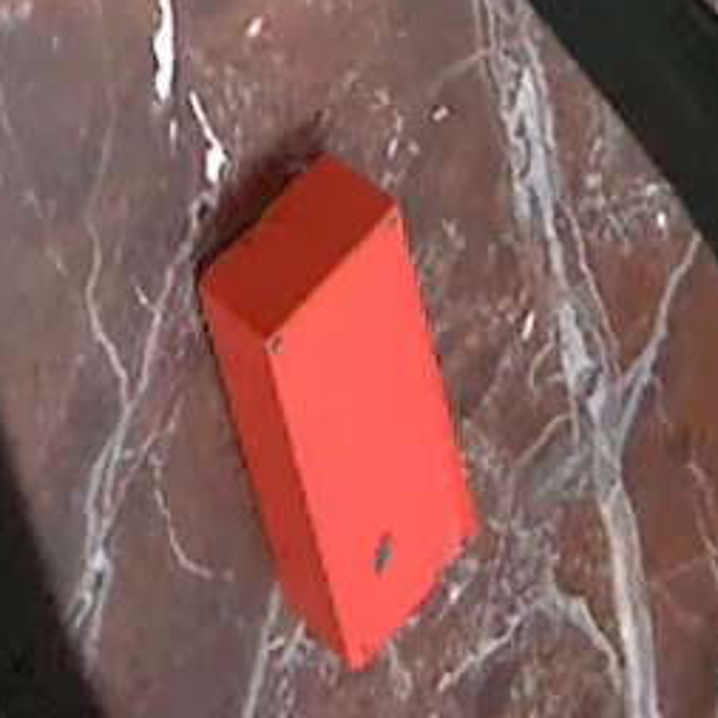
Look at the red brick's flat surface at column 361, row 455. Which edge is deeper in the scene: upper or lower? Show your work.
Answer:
Normal (right, down, forward): [0.68, 0.49, -0.55]
Result: the lower edge
